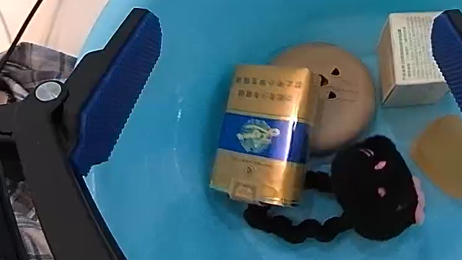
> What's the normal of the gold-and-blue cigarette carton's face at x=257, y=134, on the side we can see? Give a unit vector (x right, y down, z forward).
[-0.43, -0.17, -0.89]
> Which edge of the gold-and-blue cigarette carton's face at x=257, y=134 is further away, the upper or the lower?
the upper edge
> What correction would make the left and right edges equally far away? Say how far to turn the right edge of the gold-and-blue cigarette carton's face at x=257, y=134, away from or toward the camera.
turn it away from the camera by 22°
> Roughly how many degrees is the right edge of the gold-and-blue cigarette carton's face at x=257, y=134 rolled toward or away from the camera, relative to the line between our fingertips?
toward the camera by 17°
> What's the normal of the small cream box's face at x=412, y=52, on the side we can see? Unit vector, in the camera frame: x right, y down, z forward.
[-0.16, -0.18, -0.97]
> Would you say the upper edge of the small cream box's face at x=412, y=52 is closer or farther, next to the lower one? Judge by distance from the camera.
farther
